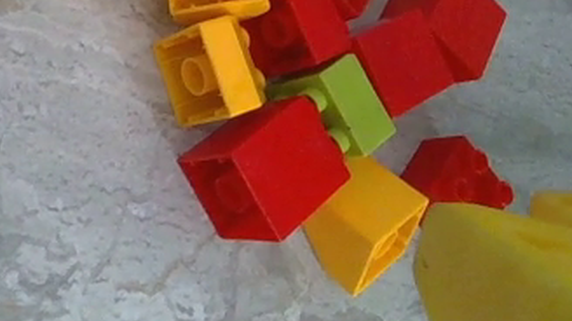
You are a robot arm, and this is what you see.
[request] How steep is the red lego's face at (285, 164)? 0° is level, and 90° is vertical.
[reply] 1 degree.
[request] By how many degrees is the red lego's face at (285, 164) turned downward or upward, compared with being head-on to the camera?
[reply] Up by 7 degrees.
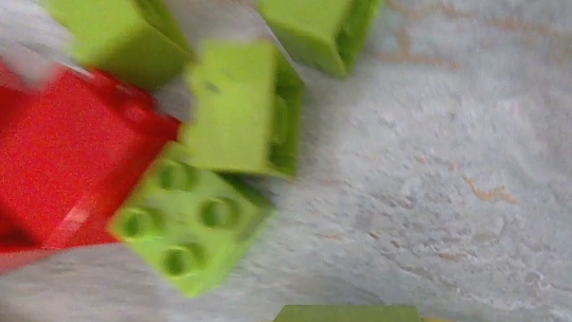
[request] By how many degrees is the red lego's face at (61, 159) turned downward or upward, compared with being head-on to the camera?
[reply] Up by 8 degrees.
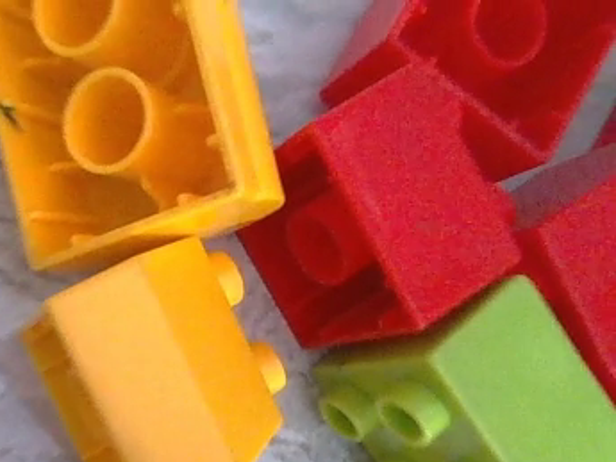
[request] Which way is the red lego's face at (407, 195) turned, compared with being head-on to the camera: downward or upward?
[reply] Up.
